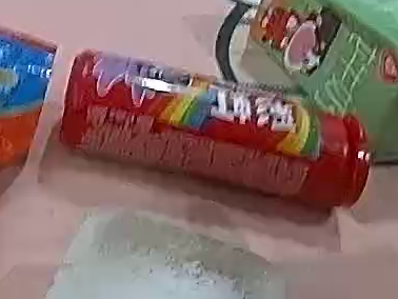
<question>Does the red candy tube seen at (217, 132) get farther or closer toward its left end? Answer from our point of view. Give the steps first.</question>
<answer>Ends: left (64, 98); right (368, 174)
Axis, right to left (right, down, forward): (-0.96, -0.22, -0.19)
Result: Closer</answer>
